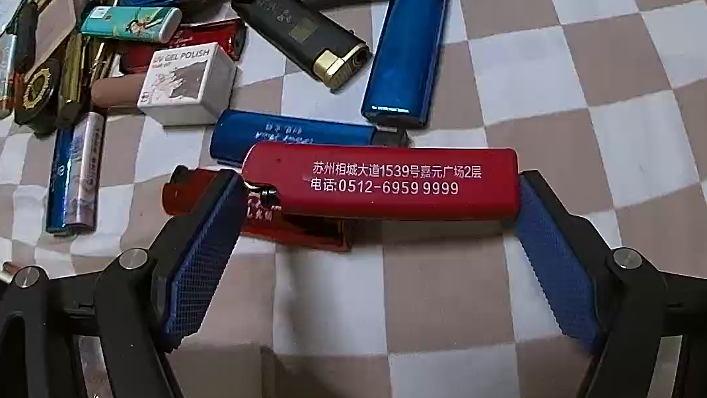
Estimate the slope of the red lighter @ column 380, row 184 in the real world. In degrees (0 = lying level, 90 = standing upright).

11°

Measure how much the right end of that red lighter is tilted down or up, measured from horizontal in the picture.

3° down

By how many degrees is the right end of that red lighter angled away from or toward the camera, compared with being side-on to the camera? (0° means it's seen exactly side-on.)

2° toward

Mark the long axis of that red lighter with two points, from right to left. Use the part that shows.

column 520, row 187 and column 240, row 171

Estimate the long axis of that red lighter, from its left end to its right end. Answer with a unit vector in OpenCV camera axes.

[0.99, 0.07, -0.09]

